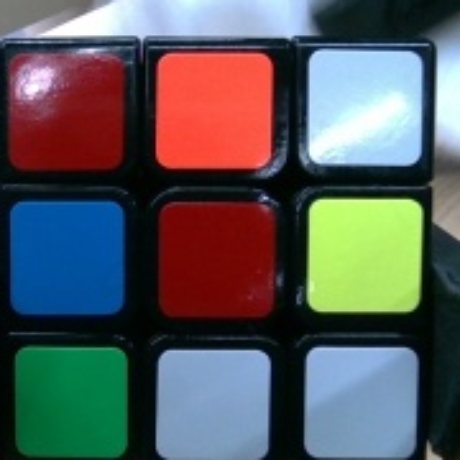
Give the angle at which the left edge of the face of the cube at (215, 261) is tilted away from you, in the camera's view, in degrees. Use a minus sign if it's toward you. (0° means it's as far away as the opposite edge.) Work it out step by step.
Normal (right, down, forward): x=0.11, y=0.09, z=-0.99
Result: -5
